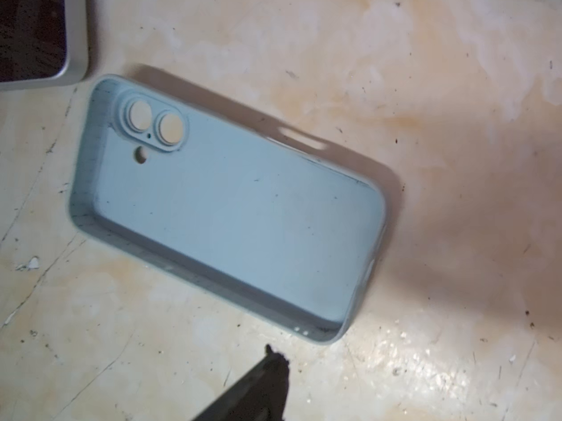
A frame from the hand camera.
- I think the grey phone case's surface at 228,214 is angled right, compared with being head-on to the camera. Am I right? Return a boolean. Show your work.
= Normal (right, down, forward): x=-0.54, y=0.06, z=-0.84
Result: false
